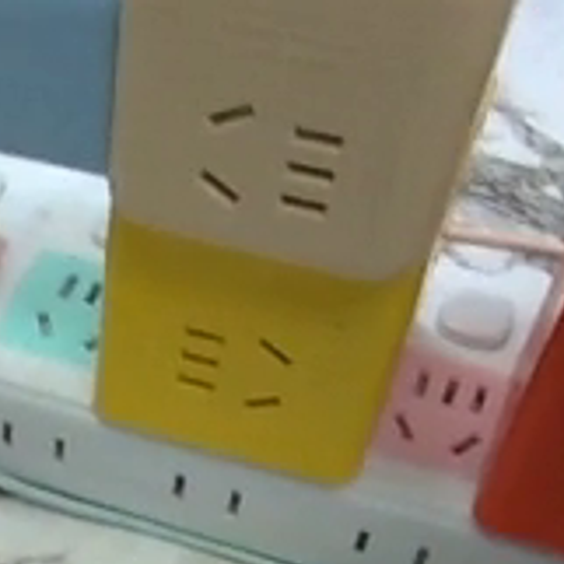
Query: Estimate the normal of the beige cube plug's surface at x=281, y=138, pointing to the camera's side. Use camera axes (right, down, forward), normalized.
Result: [-0.23, 0.51, -0.83]
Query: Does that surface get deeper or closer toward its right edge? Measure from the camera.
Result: closer
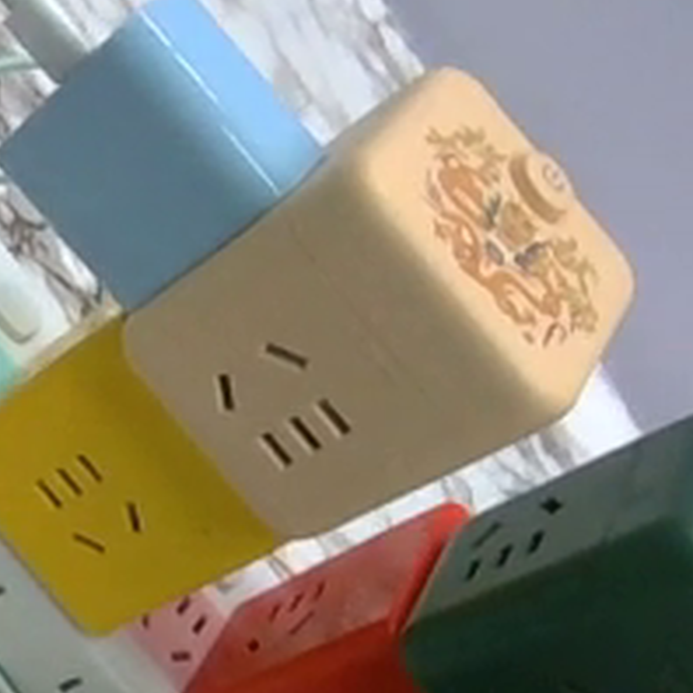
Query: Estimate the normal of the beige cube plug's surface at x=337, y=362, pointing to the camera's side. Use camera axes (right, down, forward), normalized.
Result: [-0.31, 0.41, -0.86]
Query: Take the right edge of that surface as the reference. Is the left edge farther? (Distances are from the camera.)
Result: yes
